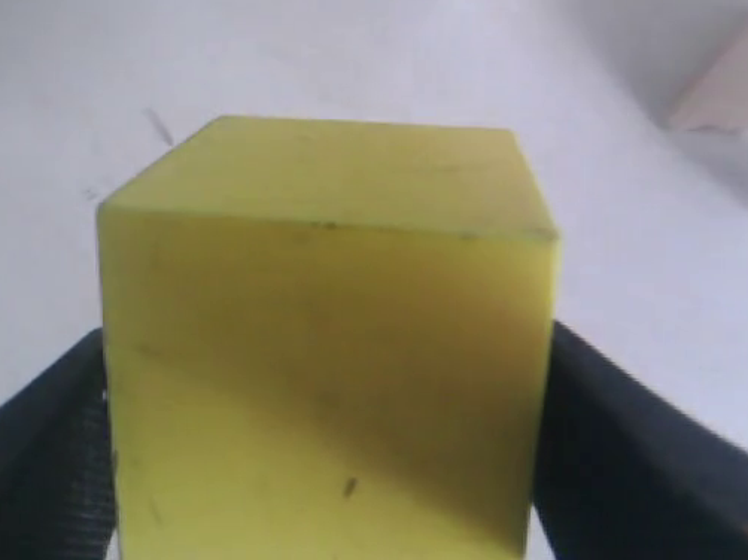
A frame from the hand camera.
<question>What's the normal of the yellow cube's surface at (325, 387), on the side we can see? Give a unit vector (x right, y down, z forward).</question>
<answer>[-0.04, 0.41, -0.91]</answer>
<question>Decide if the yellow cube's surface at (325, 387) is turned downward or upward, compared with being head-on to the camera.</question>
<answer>down</answer>
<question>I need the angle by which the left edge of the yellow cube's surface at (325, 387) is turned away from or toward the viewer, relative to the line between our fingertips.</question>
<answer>8° away</answer>
